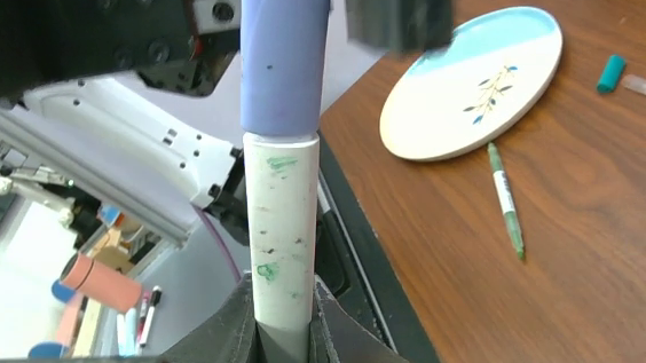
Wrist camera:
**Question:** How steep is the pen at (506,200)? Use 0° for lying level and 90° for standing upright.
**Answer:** 1 degree

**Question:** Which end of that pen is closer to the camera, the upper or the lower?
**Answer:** lower

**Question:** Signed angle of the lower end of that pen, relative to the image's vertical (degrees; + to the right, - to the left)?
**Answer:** 15

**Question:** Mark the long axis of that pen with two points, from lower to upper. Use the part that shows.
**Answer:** (522,259) and (490,143)

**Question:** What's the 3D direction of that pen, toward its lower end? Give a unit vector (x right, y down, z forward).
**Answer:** x=-0.05, y=0.71, z=-0.70

